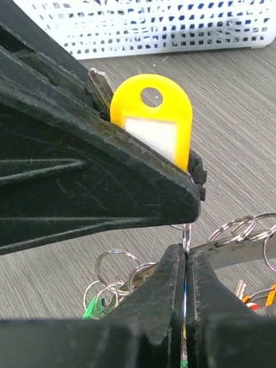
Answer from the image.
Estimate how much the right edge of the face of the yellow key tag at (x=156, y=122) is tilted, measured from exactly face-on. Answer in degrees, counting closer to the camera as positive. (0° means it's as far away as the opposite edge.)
9

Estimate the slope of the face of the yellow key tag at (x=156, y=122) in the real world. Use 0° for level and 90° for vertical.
68 deg

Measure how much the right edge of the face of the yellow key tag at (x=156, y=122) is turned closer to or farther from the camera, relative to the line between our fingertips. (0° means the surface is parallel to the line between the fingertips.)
4 deg closer

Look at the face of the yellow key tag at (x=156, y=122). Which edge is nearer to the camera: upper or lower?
upper

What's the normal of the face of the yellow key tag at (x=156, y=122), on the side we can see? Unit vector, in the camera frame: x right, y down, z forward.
x=-0.18, y=0.56, z=-0.81

